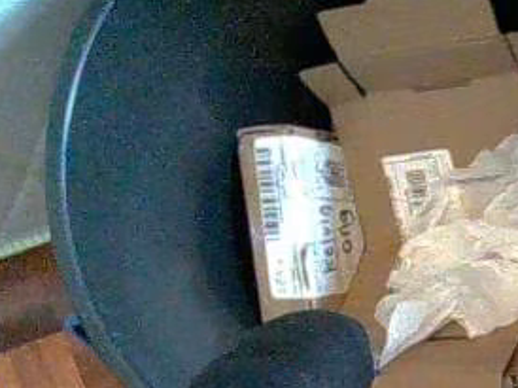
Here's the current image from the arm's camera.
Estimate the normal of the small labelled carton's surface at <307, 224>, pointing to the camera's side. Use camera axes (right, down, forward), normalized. [-0.02, -0.02, -1.00]
